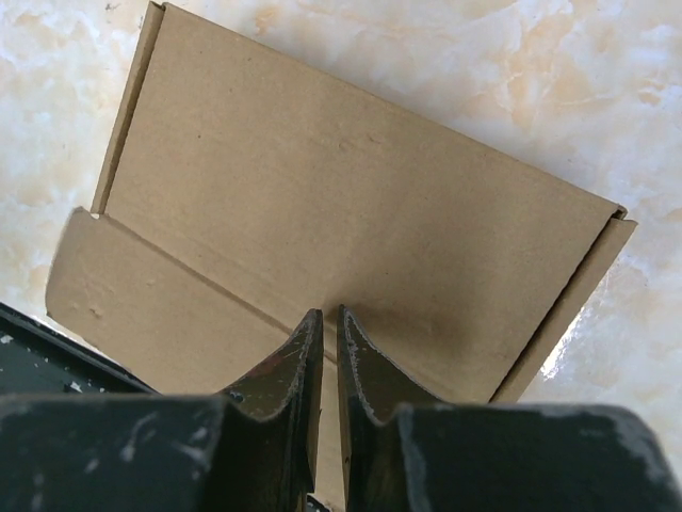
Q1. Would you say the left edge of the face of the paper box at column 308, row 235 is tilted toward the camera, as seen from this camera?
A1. No

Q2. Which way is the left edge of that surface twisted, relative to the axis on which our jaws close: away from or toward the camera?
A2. Away

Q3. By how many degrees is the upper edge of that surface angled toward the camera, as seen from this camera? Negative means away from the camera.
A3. 4

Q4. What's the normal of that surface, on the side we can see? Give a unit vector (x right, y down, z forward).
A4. (-0.30, 0.11, -0.95)

